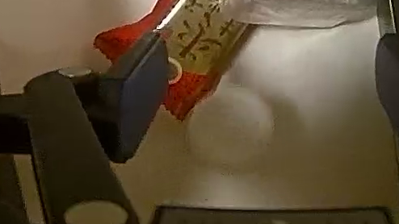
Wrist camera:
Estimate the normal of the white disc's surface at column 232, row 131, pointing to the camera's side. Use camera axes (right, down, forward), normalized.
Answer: (-0.17, -0.15, -0.97)
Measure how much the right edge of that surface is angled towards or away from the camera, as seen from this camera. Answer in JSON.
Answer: {"direction": "towards", "degrees": 7}
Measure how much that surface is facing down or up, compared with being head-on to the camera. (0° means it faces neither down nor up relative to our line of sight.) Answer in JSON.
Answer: {"direction": "up", "degrees": 7}
